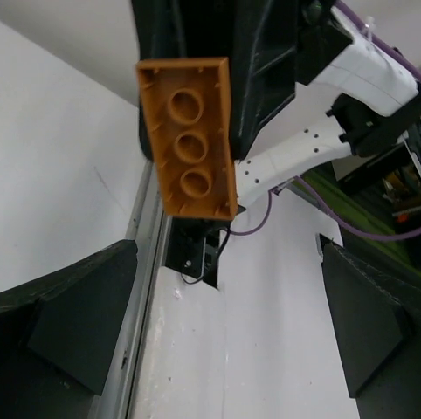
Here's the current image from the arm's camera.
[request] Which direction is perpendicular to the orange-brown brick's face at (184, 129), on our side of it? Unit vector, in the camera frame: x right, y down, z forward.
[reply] (-0.25, 0.48, -0.84)
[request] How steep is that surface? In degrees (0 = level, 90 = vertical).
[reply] 82 degrees
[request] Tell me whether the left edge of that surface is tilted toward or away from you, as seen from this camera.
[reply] away
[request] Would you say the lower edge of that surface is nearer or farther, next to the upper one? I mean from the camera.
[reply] farther
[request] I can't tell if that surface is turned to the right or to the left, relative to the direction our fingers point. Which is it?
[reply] left
